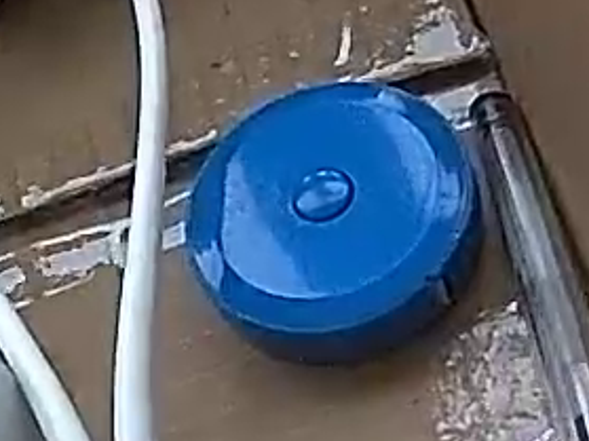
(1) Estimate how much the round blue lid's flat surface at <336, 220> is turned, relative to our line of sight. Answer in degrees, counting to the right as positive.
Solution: -16
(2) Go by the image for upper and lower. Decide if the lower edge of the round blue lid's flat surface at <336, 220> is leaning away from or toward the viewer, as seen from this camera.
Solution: toward the viewer
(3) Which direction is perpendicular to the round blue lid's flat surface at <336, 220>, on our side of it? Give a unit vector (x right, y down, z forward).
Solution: [-0.27, -0.51, -0.82]
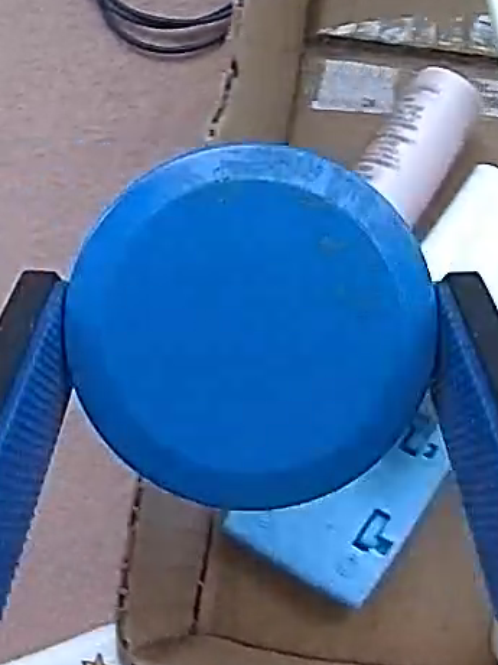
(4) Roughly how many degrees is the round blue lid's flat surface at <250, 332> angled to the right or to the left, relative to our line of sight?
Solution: 2 deg to the left
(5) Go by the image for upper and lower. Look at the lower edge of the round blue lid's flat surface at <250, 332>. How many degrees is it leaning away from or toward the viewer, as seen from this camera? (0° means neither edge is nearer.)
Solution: 5 deg away from the viewer
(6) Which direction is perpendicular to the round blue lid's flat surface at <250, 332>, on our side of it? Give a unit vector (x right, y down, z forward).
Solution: [-0.03, 0.09, -1.00]
